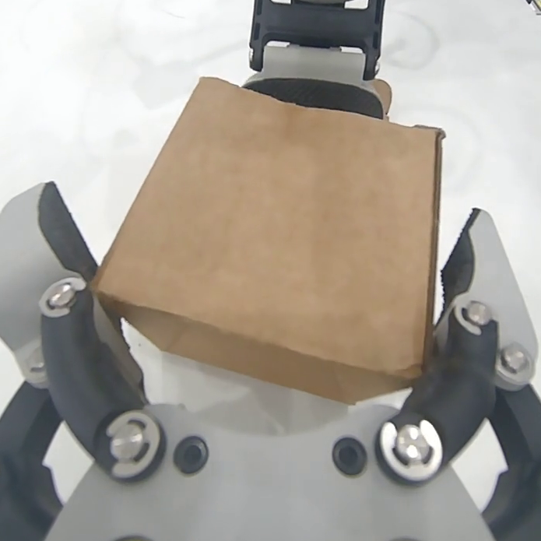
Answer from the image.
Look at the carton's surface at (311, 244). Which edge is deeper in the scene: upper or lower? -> The upper edge.
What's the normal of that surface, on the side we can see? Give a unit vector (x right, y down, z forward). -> (0.05, -0.32, -0.95)
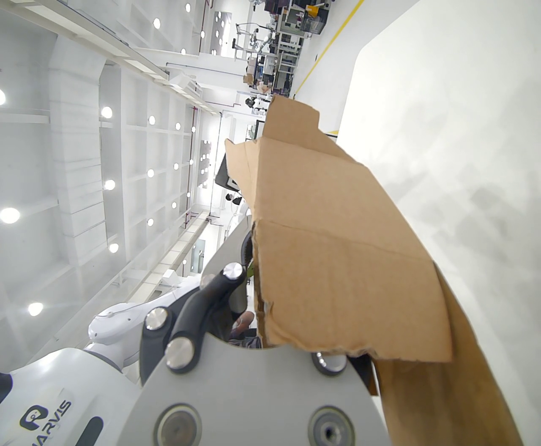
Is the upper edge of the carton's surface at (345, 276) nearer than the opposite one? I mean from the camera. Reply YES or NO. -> NO
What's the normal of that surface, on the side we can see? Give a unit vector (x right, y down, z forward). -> (0.20, -0.59, -0.78)
